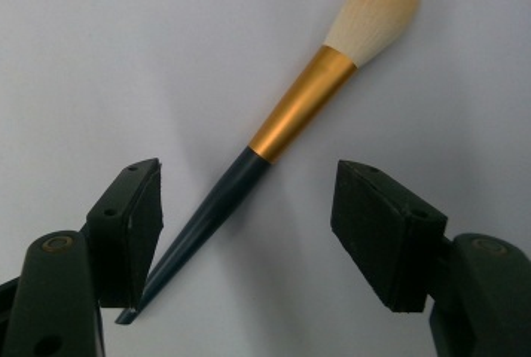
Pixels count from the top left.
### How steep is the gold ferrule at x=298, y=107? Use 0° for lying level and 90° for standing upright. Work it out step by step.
Ends: upper x=342, y=53; lower x=259, y=154
Axis, lower to upper (right, down, forward): (0.64, -0.75, -0.15)
Up: (-0.03, 0.16, -0.99)
Result: 1°

